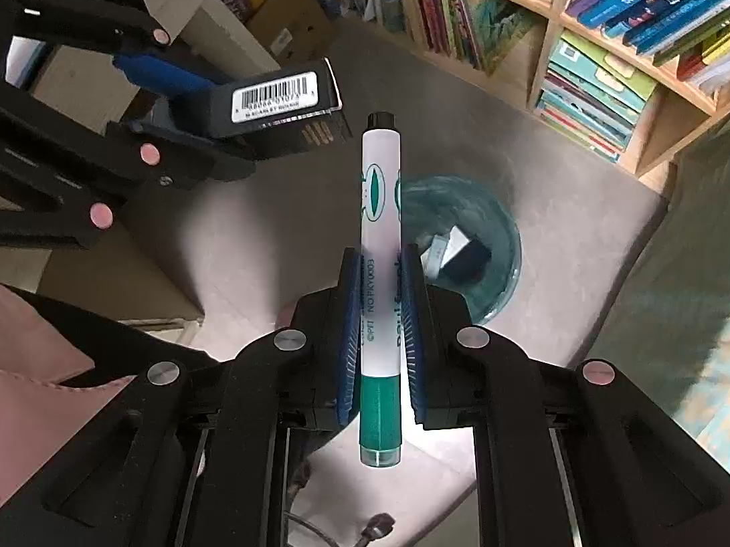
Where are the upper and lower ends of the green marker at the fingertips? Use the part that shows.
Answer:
(380, 111) and (380, 468)
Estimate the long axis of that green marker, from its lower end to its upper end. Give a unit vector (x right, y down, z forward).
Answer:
(0.01, -1.00, 0.08)
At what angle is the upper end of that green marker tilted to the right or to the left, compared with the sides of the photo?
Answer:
0 degrees
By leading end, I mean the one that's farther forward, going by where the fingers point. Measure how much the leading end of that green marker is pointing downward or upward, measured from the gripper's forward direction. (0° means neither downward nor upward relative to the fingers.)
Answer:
up by 55 degrees
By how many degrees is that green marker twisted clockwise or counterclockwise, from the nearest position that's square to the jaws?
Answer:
0 degrees
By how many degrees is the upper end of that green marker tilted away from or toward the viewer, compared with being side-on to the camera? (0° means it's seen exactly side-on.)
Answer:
away by 3 degrees
